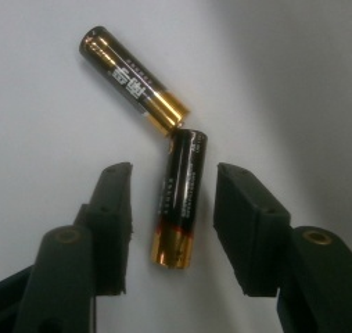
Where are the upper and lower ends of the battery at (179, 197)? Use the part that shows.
(190, 129) and (168, 267)

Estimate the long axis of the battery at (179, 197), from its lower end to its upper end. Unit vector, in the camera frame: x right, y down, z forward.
x=0.16, y=-0.98, z=0.14

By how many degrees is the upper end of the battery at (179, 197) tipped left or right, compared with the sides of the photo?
9 degrees right

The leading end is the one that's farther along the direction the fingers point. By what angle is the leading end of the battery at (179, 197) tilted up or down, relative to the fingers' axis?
66 degrees up

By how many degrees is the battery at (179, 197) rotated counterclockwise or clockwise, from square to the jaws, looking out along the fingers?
11 degrees clockwise

